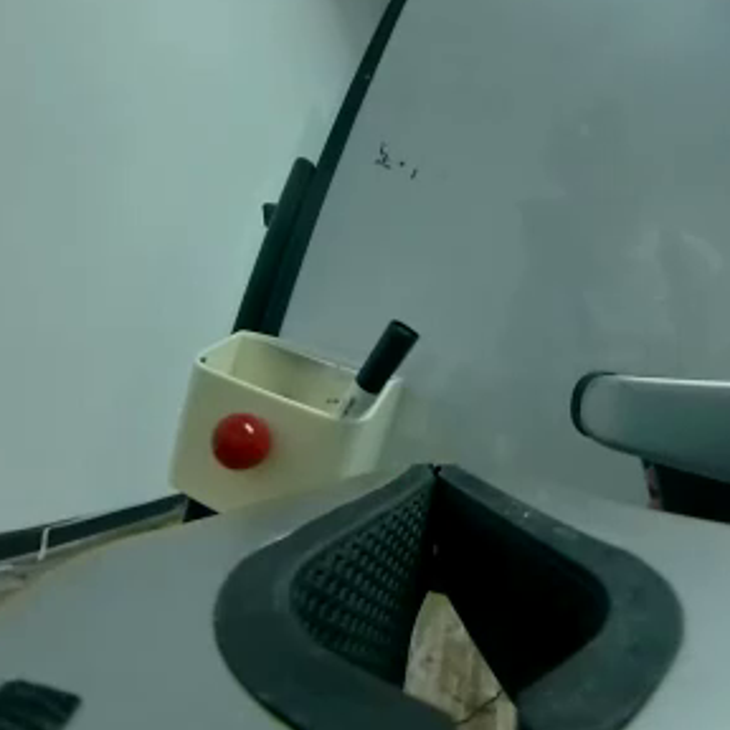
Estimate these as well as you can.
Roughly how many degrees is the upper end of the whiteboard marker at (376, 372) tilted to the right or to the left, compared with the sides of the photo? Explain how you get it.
Ends: upper (406, 325); lower (346, 420)
Result: Right by 32°.
